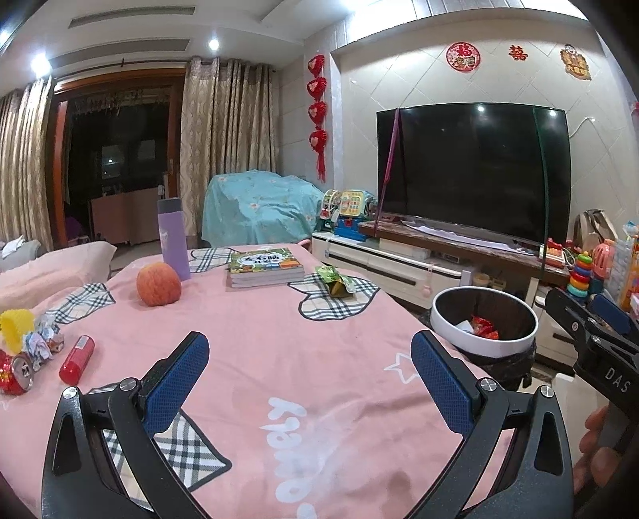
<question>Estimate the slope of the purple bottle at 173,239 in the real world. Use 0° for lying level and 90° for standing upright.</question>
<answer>86 degrees.</answer>
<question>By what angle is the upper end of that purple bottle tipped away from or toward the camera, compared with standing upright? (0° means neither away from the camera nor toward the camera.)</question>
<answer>3 degrees away.</answer>
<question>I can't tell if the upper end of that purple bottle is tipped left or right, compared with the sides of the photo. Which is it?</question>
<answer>Left.</answer>
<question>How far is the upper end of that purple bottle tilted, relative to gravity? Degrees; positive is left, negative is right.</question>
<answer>3</answer>
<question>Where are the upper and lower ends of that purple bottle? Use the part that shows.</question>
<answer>167,198 and 182,281</answer>
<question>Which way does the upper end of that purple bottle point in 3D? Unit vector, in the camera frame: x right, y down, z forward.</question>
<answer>(-0.07, -0.95, -0.29)</answer>
